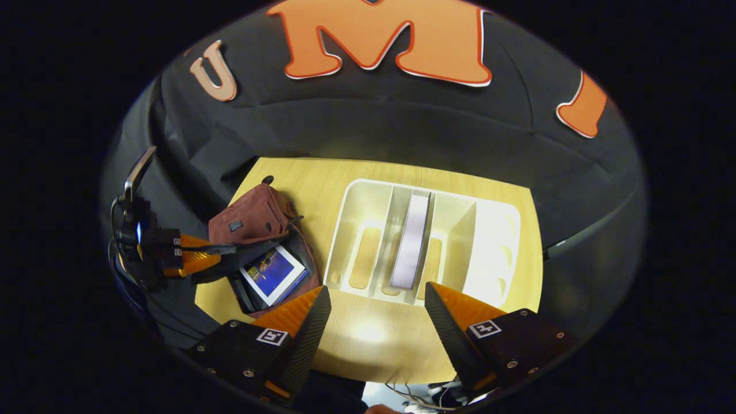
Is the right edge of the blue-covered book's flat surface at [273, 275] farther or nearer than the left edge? nearer
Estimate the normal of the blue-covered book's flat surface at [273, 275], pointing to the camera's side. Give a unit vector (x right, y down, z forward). x=-0.10, y=-0.46, z=-0.88
